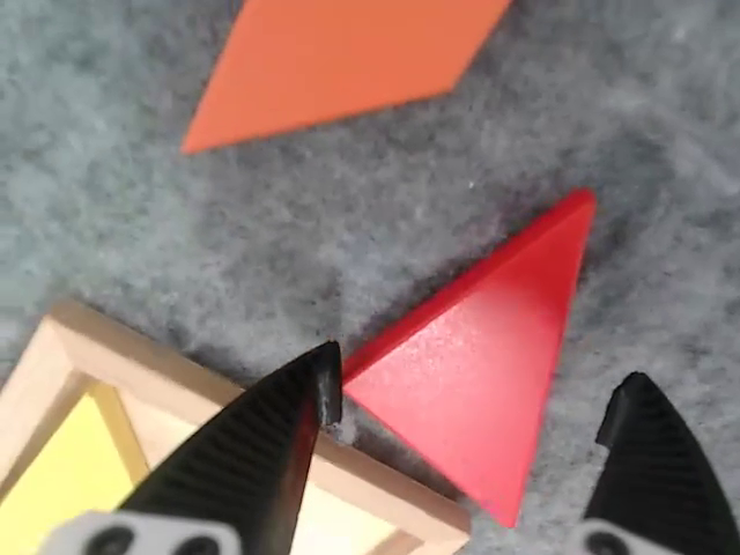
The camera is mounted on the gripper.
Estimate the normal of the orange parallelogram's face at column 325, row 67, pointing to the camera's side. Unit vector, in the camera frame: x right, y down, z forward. (-0.01, 0.54, -0.84)
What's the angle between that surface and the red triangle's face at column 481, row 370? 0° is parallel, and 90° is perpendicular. 4°
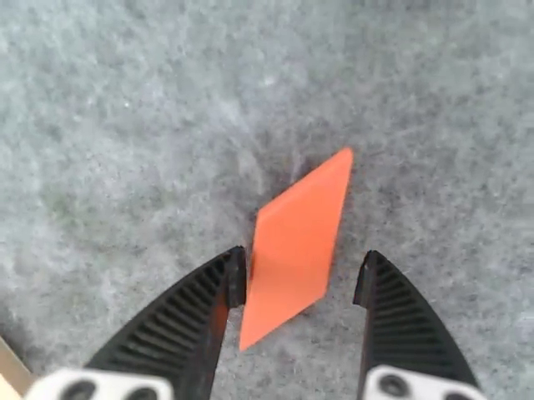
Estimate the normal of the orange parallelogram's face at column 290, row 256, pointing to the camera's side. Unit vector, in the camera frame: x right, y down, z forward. (-0.01, 0.33, -0.94)
